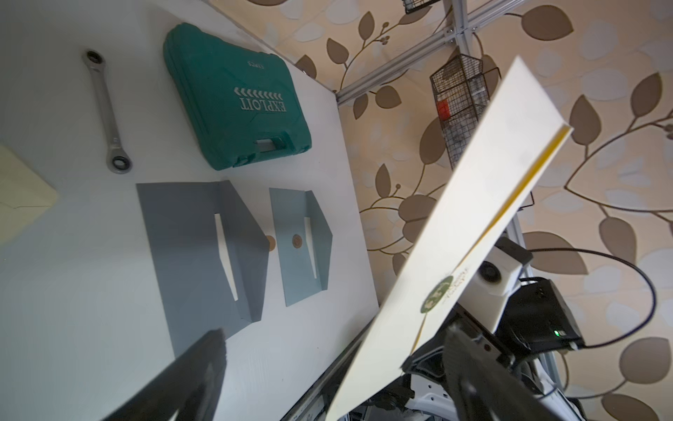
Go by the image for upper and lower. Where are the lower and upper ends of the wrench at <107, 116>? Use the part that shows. <121, 173> and <91, 49>
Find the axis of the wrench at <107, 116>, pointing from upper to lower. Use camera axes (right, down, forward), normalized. [0.27, 0.96, -0.02]
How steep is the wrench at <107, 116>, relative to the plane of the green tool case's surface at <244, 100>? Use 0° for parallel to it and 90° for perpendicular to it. 2 degrees
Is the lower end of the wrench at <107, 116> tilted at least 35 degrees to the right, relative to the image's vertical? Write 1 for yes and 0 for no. 0
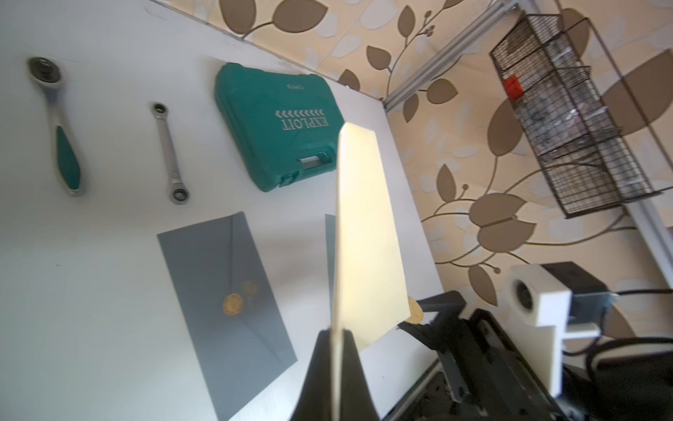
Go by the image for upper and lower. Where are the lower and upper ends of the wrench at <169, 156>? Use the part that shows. <180, 204> and <157, 102>
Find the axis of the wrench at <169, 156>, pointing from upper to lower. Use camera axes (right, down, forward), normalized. [0.34, 0.93, -0.17]
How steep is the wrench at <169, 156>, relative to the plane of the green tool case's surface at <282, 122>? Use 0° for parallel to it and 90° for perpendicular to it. 2 degrees
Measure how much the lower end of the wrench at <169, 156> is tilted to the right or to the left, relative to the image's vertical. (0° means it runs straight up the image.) 13 degrees right
